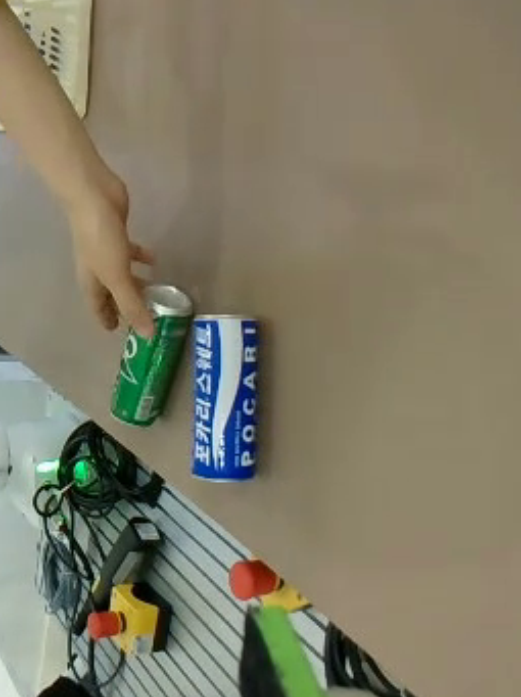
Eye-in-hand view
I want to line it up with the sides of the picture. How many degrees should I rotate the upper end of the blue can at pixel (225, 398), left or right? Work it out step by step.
Ends: upper (226, 315); lower (224, 481)
Result: turn it left by 1 degree

